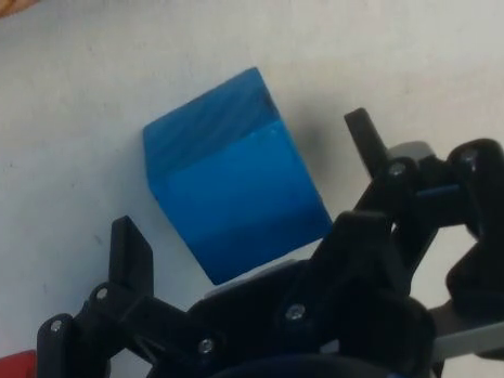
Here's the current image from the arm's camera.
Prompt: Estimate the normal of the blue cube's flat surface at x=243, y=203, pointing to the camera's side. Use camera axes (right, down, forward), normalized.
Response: (0.10, 0.49, -0.87)

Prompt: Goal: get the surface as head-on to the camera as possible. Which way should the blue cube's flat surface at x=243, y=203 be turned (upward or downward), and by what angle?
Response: turn it upward by 31°

